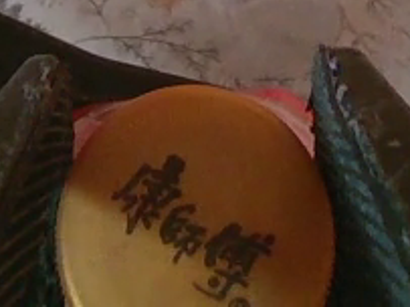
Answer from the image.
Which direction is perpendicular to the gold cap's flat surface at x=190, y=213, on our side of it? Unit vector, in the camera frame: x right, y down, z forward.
[0.13, -0.16, -0.98]

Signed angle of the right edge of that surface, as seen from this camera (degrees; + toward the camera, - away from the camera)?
-6

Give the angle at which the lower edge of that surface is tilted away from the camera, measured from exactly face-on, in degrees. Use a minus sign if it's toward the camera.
-6

